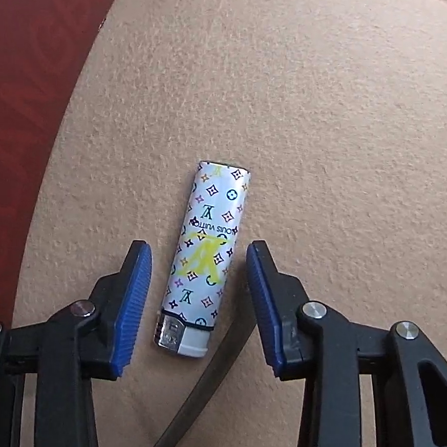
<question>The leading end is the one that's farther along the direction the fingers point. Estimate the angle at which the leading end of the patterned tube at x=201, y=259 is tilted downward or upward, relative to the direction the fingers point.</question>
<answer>upward by 61 degrees</answer>
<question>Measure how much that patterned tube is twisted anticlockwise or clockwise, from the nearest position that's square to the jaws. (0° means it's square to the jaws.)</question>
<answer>clockwise by 14 degrees</answer>
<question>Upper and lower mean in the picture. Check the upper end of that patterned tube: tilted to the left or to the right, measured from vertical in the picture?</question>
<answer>to the right</answer>
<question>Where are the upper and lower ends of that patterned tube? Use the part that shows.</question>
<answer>x=222, y=163 and x=178, y=354</answer>
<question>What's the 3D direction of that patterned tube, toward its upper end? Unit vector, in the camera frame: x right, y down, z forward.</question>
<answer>[0.21, -0.97, 0.08]</answer>
